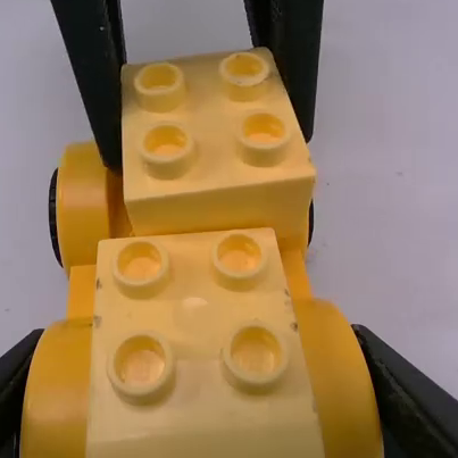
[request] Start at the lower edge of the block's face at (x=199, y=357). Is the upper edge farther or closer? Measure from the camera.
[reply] Farther.
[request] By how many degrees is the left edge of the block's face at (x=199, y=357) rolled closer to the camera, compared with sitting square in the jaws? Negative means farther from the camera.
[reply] -1
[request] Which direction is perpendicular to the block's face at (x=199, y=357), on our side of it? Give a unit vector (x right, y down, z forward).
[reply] (0.04, -0.54, -0.84)
